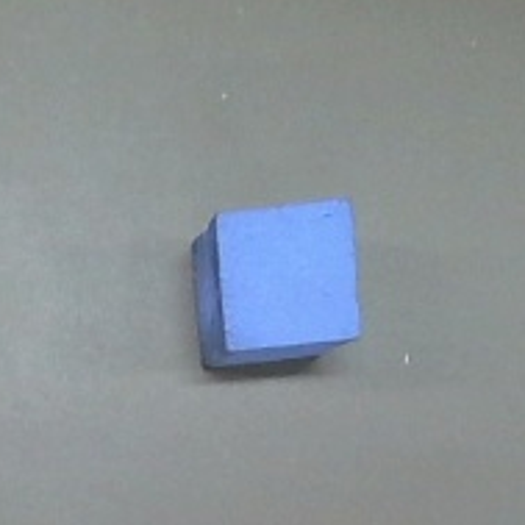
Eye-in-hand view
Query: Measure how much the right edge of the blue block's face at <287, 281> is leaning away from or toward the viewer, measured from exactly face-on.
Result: 12 degrees away.
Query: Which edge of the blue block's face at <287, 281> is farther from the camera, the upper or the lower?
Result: Upper.
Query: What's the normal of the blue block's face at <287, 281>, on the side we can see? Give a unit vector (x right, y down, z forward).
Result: x=0.18, y=-0.19, z=-0.96
